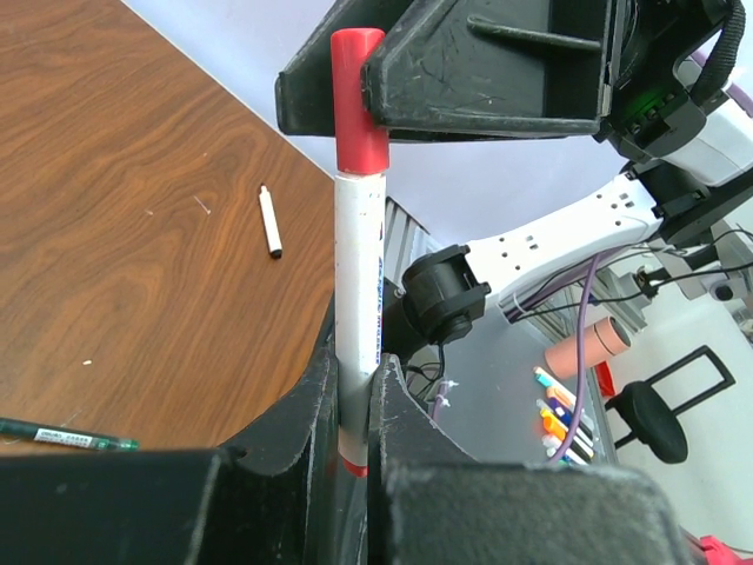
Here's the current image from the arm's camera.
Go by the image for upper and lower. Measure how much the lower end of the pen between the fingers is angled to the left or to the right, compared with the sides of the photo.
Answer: 0°
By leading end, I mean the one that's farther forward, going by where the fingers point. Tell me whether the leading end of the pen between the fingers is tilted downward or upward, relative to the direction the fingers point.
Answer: up
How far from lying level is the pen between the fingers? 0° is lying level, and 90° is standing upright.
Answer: 46°
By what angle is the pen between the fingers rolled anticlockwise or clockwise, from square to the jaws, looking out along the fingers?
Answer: 1° clockwise
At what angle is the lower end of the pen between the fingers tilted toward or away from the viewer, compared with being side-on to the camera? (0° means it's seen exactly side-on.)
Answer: 26° away
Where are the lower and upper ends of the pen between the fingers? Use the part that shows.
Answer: (x=358, y=477) and (x=356, y=28)
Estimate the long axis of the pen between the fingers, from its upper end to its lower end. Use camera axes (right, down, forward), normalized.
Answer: (-0.01, 0.92, 0.40)
